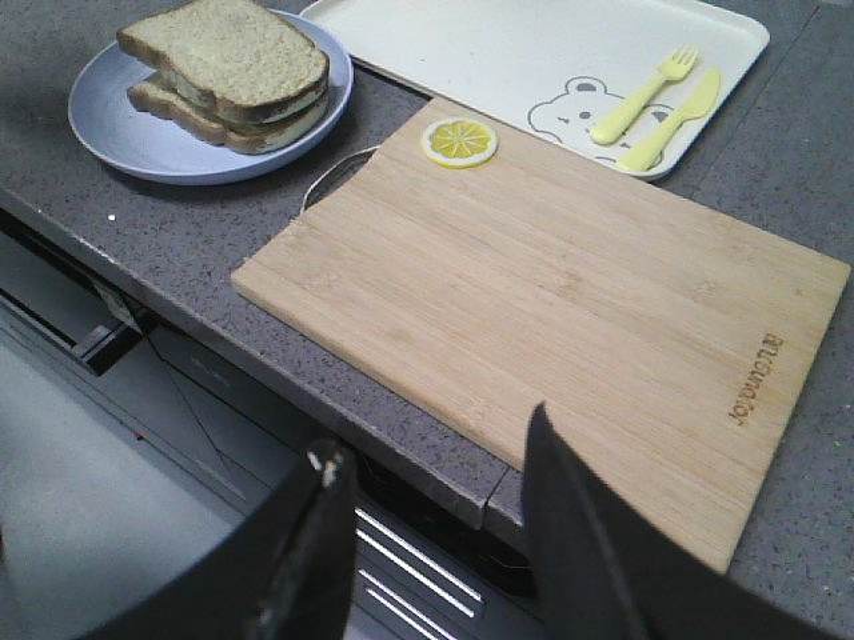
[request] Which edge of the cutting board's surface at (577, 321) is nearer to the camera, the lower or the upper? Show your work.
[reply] Normal (right, down, forward): (-0.01, -0.59, -0.81)
Result: lower
